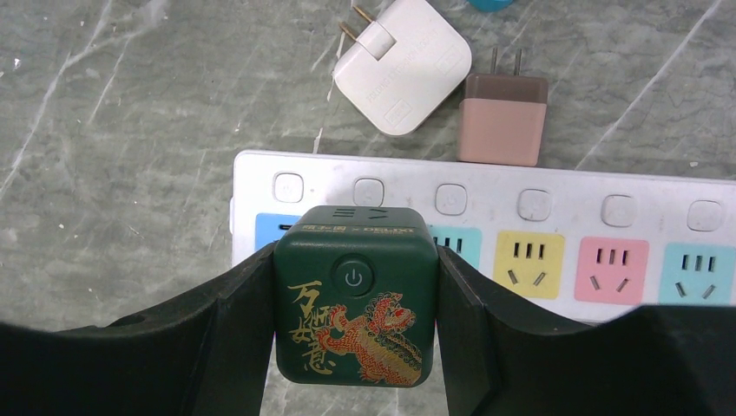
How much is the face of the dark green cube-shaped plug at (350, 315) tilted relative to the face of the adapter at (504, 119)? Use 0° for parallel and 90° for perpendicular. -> 0°.
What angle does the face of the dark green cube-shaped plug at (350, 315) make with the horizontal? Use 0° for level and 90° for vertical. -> 2°.
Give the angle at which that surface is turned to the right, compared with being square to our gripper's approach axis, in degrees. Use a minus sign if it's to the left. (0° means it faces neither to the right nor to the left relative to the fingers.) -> -5
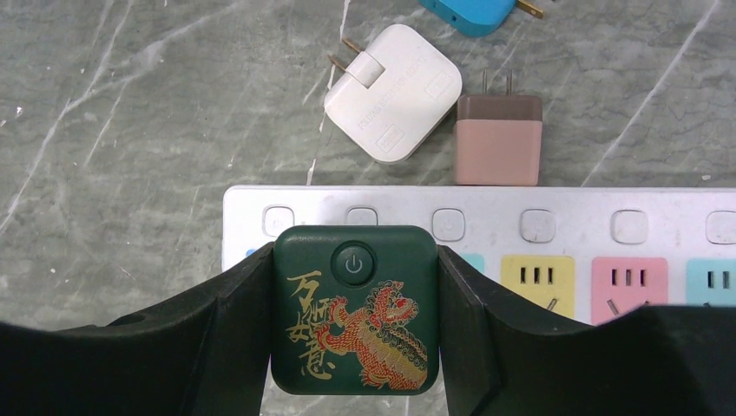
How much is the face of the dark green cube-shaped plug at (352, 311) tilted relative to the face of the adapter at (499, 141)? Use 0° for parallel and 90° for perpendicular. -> 10°.
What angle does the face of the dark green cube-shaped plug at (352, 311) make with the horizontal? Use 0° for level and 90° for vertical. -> 9°.
